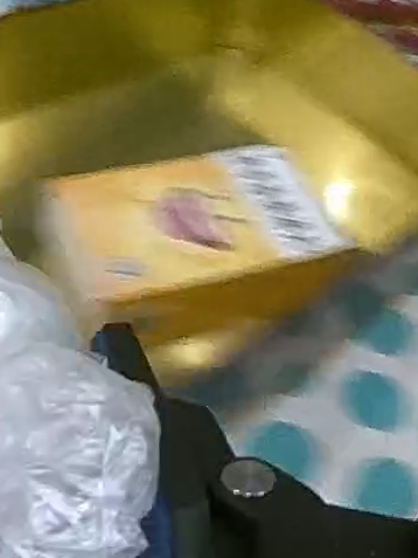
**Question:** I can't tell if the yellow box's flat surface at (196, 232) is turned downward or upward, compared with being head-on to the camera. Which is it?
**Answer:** Up.

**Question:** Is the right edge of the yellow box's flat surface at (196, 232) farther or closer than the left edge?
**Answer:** Farther.

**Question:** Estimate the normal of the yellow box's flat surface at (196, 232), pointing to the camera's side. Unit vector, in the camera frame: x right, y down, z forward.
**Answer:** [0.22, -0.62, -0.75]

